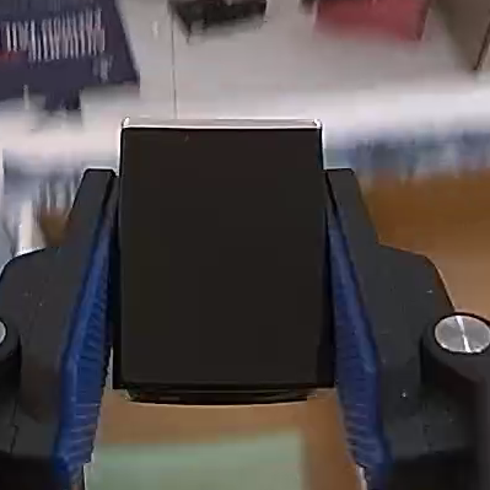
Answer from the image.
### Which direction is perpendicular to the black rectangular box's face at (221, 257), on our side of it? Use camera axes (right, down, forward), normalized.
(0.03, -0.22, -0.98)

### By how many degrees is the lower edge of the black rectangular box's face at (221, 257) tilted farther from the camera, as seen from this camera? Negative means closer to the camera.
-12

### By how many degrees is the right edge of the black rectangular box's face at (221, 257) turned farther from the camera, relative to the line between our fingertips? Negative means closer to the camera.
-1

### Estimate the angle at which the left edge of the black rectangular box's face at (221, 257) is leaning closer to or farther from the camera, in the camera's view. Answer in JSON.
{"direction": "none", "degrees": 0}

